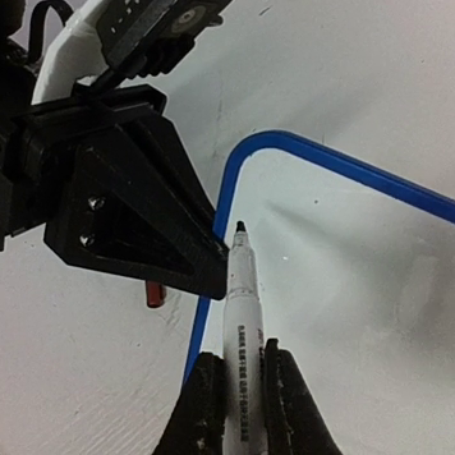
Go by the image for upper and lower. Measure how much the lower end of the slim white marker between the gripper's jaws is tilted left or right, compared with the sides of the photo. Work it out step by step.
Ends: lower [245, 454]; upper [241, 221]
Result: Right by 1°.
